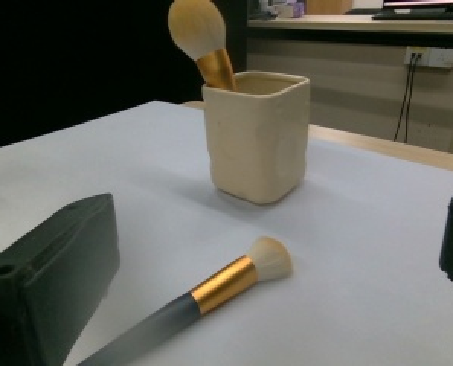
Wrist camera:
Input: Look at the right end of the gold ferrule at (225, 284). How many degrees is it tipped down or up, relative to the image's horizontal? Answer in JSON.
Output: {"direction": "up", "degrees": 34}
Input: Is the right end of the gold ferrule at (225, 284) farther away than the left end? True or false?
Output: true
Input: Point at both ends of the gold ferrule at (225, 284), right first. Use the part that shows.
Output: (253, 265) and (196, 304)
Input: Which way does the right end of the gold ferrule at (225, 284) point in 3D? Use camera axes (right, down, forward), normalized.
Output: x=0.81, y=-0.41, z=0.41
